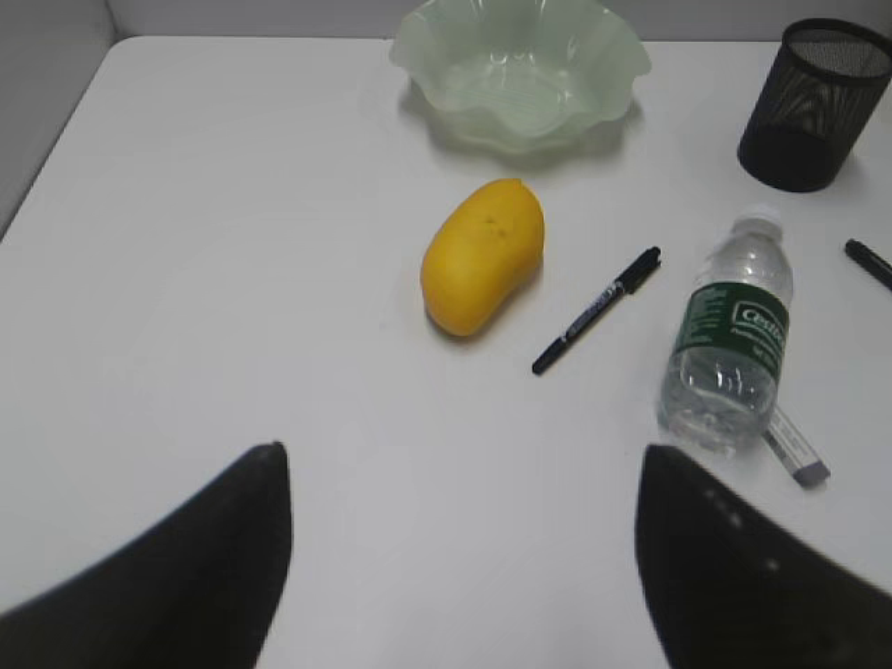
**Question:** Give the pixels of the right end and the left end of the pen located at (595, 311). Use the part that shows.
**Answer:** (660, 250) and (532, 370)

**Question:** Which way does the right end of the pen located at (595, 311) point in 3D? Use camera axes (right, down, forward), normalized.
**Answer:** (0.69, -0.57, 0.44)

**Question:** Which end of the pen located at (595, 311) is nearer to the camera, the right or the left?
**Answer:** The left end

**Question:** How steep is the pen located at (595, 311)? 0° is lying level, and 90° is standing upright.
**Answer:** 1 degree

